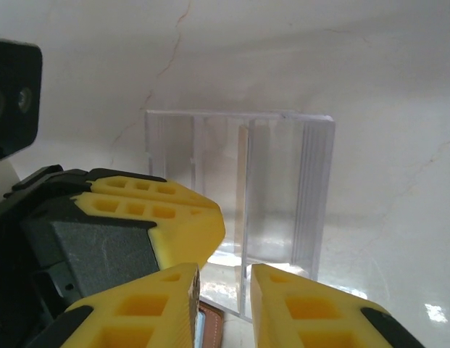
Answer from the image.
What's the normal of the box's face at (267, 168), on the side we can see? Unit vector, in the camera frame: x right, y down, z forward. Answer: [-0.37, 0.18, -0.91]
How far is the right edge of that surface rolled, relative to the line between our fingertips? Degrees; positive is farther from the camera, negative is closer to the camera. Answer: -22
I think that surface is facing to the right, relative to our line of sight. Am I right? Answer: Nope.
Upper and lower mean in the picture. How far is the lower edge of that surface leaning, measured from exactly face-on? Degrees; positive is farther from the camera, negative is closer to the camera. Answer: 10
